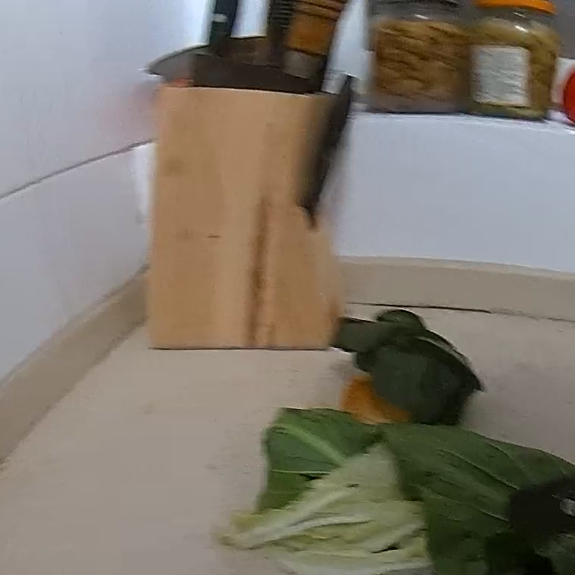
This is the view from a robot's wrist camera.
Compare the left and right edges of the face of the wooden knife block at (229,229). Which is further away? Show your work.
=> Normal (right, down, forward): [-0.28, 0.36, -0.89]
Result: the left edge
